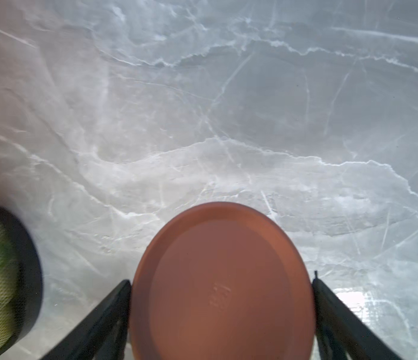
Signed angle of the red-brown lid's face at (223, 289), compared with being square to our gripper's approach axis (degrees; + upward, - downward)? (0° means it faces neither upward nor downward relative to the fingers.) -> 33
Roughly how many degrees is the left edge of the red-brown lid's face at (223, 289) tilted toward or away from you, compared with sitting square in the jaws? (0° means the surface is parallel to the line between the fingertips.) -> away by 6°
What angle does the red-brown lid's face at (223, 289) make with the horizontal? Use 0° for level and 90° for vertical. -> 13°
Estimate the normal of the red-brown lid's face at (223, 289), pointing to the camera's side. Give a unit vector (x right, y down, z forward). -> [-0.17, -0.09, -0.98]
